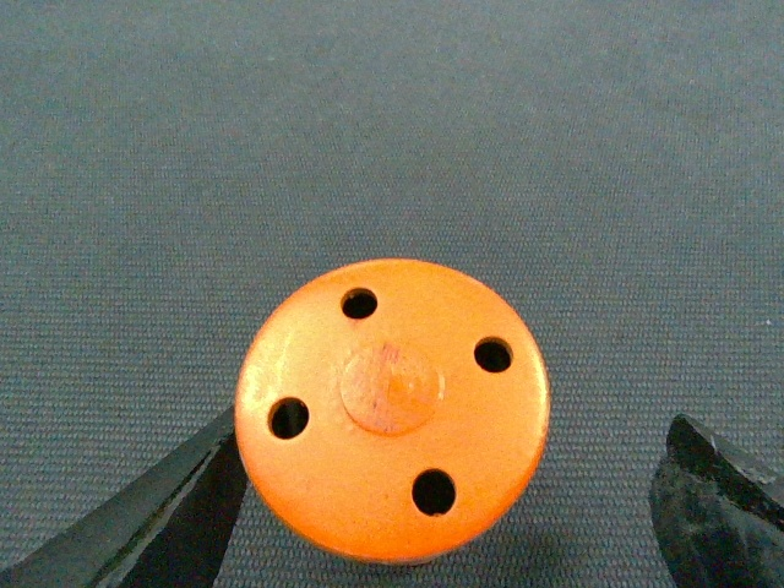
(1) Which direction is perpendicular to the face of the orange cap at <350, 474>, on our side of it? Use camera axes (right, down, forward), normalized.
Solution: x=-0.06, y=-0.42, z=-0.91
